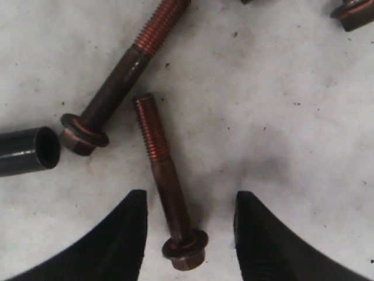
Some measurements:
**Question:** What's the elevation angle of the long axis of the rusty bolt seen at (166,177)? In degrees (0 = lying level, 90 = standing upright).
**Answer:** 4°

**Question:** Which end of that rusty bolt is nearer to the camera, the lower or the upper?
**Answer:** The upper end

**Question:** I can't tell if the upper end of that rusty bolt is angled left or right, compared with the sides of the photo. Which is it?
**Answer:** Left

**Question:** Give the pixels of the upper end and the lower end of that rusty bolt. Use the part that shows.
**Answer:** (142,95) and (191,269)

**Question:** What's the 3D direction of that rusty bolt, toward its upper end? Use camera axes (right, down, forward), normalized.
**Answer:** [-0.26, -0.95, -0.15]

